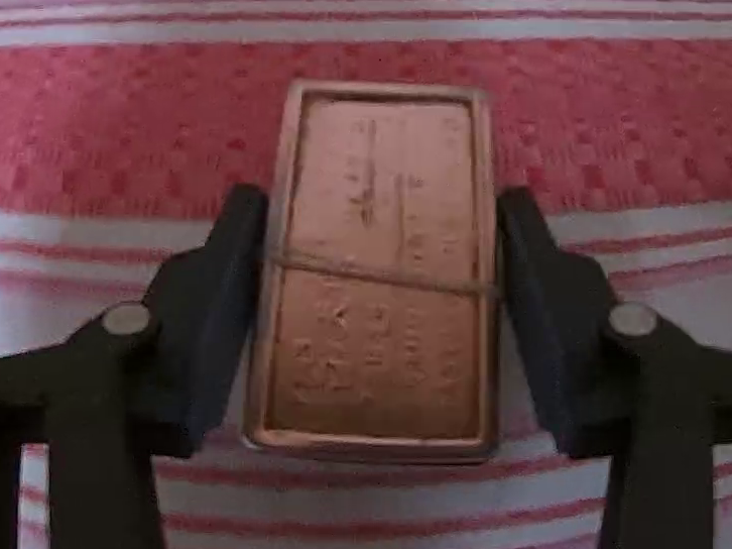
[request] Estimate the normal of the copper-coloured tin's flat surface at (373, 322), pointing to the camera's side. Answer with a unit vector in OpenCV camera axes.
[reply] [0.02, -0.28, -0.96]
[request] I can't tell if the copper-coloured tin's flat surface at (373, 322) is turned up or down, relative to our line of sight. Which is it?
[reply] up
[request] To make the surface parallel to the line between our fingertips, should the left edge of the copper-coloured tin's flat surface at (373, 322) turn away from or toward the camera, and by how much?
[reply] turn it away from the camera by 2°
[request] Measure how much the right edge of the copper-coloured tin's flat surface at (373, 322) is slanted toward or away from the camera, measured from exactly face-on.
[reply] away by 2°
